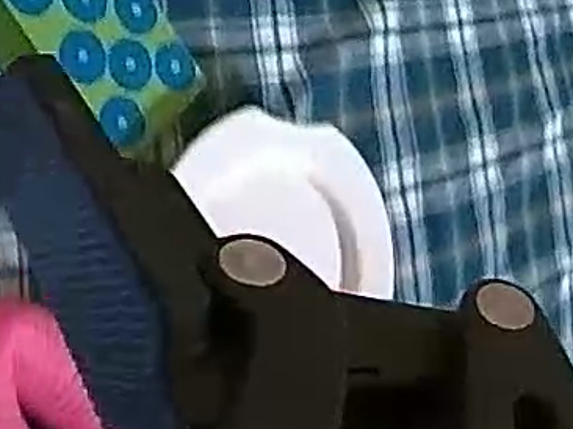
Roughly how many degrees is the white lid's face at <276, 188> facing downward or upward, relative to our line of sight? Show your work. Normal (right, down, forward): [0.70, -0.04, -0.71]
Result: up by 5 degrees
